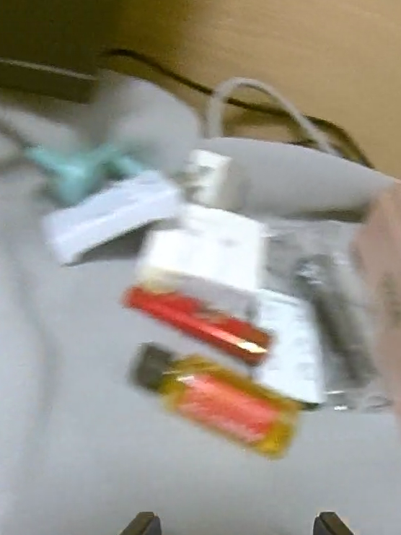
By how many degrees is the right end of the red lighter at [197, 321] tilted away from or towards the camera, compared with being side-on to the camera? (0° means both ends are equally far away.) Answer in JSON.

{"direction": "towards", "degrees": 4}

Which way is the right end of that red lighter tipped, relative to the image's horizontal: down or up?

down

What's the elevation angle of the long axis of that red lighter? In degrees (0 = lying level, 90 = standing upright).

3°

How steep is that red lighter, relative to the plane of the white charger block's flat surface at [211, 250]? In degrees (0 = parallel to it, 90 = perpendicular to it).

2°

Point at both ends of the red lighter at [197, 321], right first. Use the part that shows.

[267, 352] and [127, 290]

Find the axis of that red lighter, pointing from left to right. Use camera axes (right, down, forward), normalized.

[0.91, 0.40, -0.11]

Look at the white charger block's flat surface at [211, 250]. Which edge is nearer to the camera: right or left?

left

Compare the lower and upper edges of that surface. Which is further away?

upper

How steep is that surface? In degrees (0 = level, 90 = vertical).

8°

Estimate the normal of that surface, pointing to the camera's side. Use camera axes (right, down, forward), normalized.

[0.26, -0.70, -0.66]

